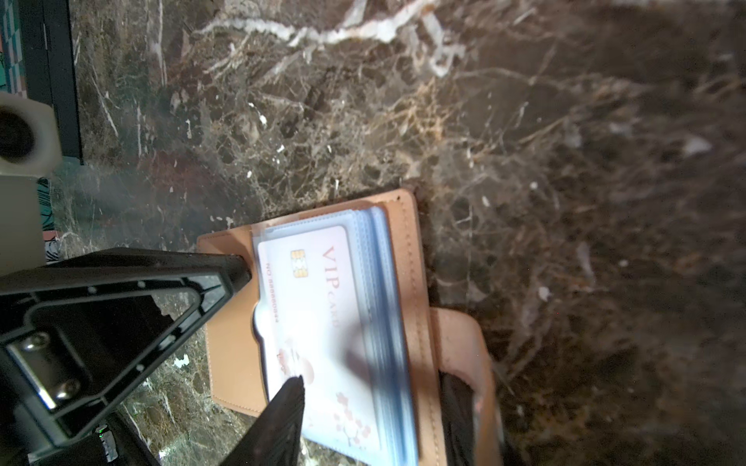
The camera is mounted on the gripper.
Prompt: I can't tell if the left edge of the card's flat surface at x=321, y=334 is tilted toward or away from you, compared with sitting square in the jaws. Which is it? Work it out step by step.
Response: Normal (right, down, forward): (-0.51, 0.08, -0.85)
Line between the fingertips: (1.00, 0.00, 0.02)
Result: Away

